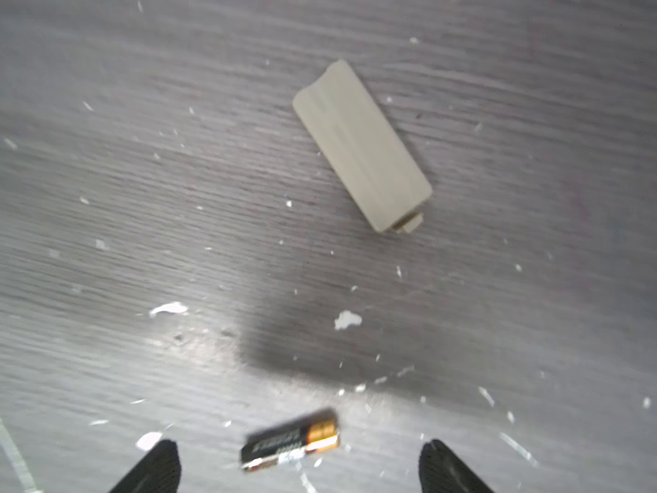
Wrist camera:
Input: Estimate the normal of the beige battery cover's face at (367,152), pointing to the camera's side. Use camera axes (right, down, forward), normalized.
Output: (-0.08, -0.04, -1.00)
